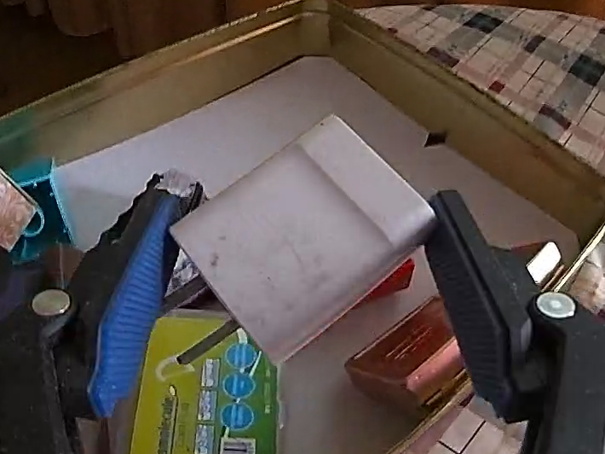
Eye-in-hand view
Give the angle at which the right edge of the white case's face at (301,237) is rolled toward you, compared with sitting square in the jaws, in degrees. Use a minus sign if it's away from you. 3
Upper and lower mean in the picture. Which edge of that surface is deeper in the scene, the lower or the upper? Upper.
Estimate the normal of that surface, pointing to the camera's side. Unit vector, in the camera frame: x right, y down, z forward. x=-0.05, y=-0.26, z=-0.97
